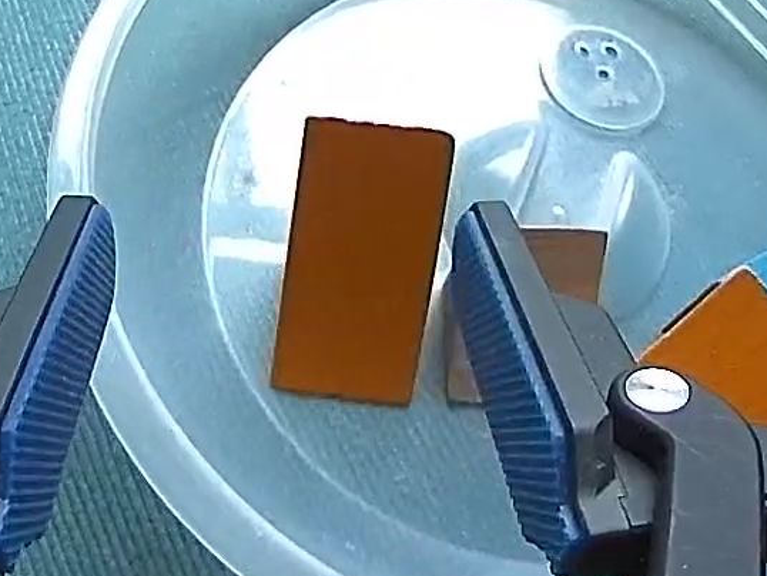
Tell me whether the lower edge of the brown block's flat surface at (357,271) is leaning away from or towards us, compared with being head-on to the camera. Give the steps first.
Normal (right, down, forward): x=0.02, y=0.29, z=-0.96
Result: Away from us.

